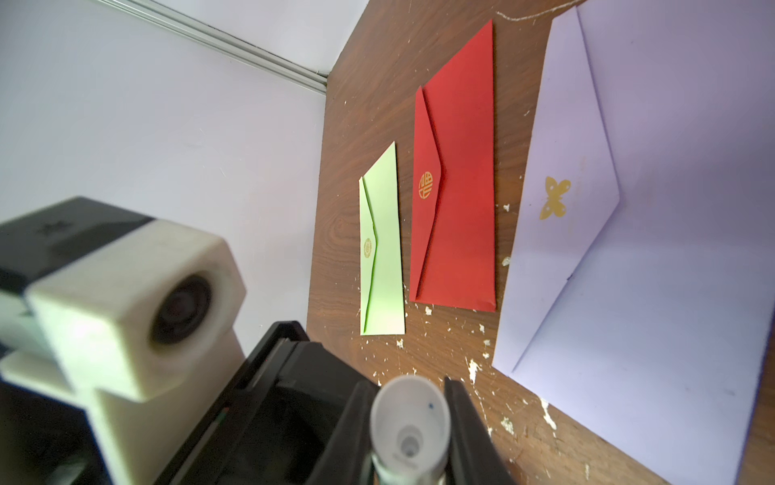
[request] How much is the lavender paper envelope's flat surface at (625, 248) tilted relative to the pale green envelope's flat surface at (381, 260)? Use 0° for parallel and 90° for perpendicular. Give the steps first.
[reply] Normal (right, down, forward): (-0.86, -0.14, -0.48)
Other normal: (-0.86, -0.13, -0.49)
Result: 0 deg
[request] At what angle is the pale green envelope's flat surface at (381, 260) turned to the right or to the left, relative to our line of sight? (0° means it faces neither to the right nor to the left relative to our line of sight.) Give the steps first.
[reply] Normal (right, down, forward): (-0.86, -0.13, -0.49)
Result: 61 deg to the left
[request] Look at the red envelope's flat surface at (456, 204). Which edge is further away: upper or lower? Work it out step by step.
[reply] Normal (right, down, forward): (-0.86, -0.13, -0.50)
Result: the upper edge
